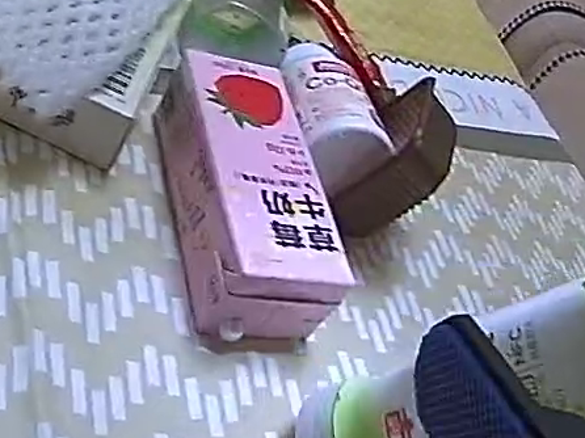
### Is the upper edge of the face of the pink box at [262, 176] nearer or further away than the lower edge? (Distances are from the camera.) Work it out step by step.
Normal (right, down, forward): [0.45, -0.62, -0.64]
Result: Further away

